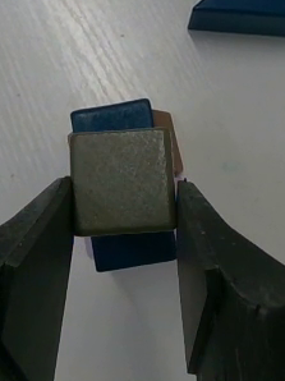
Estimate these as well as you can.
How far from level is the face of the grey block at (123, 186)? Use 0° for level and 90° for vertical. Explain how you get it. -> Normal (right, down, forward): x=-0.07, y=-0.10, z=-0.99
Up: x=-0.01, y=0.00, z=-1.00
Result: 7 degrees
